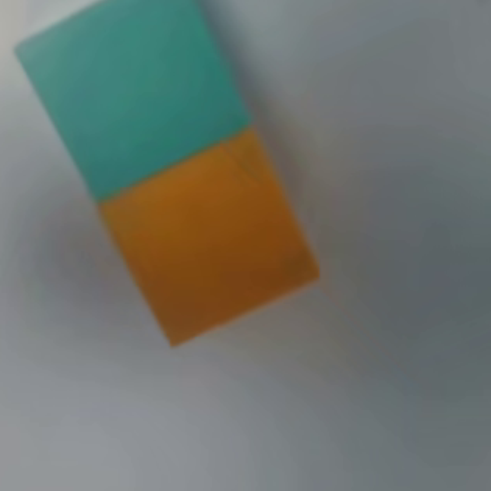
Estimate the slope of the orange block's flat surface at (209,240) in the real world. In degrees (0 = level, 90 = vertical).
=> 5°
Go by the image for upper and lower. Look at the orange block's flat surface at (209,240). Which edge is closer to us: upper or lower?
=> the upper edge
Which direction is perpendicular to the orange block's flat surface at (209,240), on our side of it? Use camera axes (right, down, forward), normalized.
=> (0.22, 0.37, -0.90)
